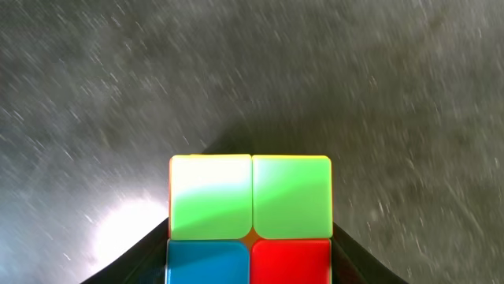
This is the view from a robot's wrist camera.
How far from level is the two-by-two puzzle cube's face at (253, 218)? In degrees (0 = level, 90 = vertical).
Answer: 3 degrees
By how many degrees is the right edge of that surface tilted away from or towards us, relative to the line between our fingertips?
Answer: Away from us by 3 degrees
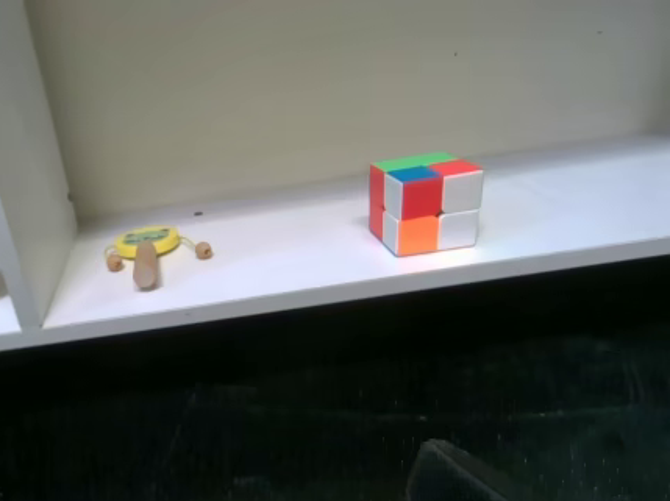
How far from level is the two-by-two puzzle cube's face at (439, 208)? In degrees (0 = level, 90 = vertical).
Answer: 89 degrees
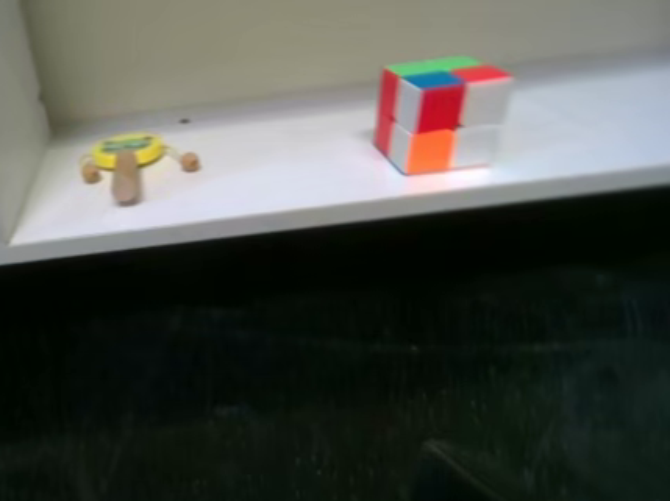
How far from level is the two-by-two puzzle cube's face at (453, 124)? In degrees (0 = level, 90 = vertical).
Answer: 89 degrees
